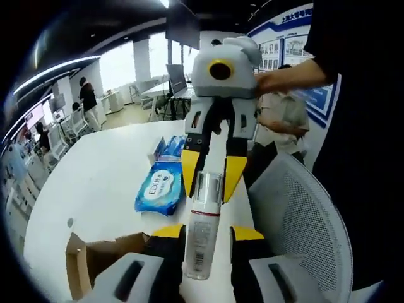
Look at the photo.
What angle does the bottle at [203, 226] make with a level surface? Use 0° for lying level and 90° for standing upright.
43°
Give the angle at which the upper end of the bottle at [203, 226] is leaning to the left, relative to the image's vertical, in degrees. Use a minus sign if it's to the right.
-7
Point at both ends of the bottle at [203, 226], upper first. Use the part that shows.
[210, 172] and [196, 279]
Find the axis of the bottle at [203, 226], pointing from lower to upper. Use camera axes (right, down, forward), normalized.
x=0.13, y=-0.98, z=0.16
